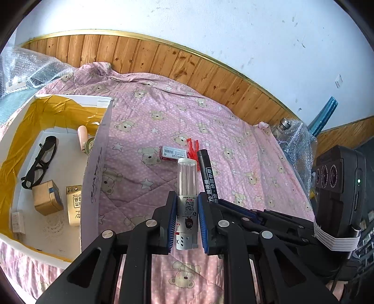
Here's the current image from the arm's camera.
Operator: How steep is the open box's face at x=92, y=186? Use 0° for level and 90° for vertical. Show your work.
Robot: Normal (right, down, forward): (0.91, 0.11, 0.41)
Up: (0.38, -0.63, -0.68)
Result: 90 degrees
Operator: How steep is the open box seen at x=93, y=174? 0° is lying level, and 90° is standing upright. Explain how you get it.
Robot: Ends: upper x=113, y=100; lower x=91, y=251
Axis, lower to upper (right, down, forward): (-0.14, -0.83, 0.54)
Up: (0.38, -0.63, -0.68)
Result: 6 degrees
